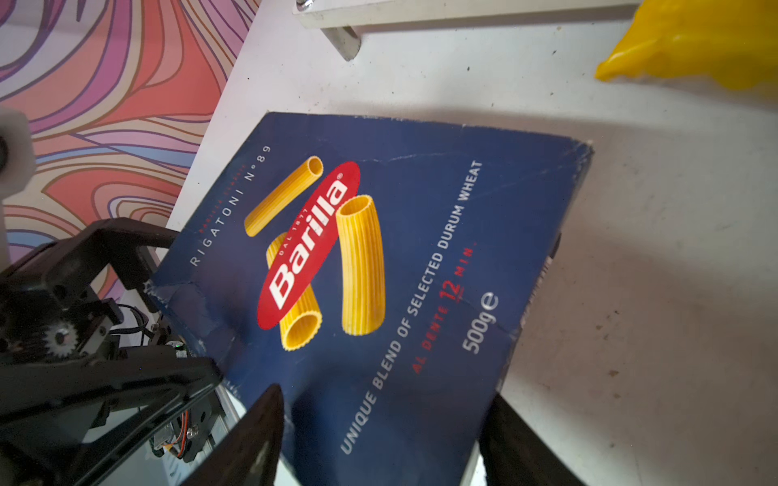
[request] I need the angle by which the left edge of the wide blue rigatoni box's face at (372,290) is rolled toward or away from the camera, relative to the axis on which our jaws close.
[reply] 26° away from the camera
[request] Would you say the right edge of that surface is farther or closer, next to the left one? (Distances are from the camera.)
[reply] Closer
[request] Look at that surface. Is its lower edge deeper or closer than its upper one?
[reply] Closer
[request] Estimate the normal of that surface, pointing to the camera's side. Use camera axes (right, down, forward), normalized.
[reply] x=-0.39, y=-0.42, z=-0.82
